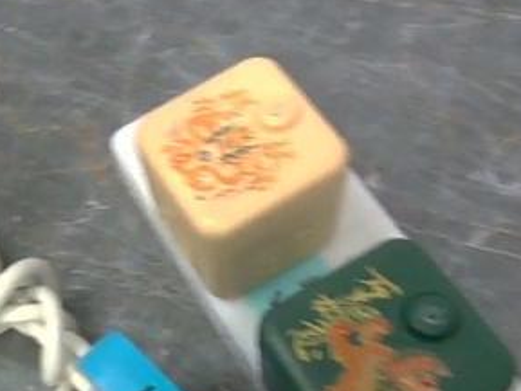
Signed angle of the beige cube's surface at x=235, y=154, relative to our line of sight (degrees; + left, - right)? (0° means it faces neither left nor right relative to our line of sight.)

4

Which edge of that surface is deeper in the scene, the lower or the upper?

Upper.

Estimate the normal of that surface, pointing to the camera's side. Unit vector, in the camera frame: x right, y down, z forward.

[-0.02, -0.50, -0.86]

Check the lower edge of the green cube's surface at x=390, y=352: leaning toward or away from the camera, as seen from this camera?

Toward.

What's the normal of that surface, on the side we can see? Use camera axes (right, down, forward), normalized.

[-0.03, -0.51, -0.86]

